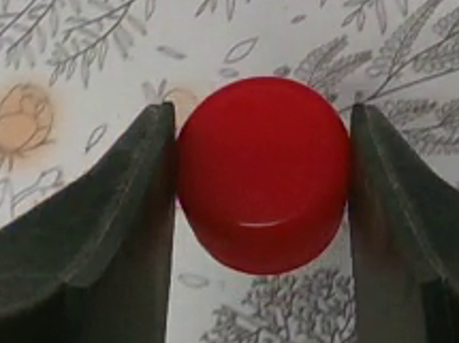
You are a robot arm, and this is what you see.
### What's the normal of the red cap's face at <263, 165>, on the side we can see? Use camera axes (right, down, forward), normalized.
(-0.07, -0.25, -0.97)

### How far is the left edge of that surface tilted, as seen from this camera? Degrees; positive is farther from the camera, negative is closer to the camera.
2

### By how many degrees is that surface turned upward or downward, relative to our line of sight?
Up by 15°

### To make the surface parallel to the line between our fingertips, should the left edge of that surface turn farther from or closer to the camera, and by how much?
Turn it closer to the camera by 1°

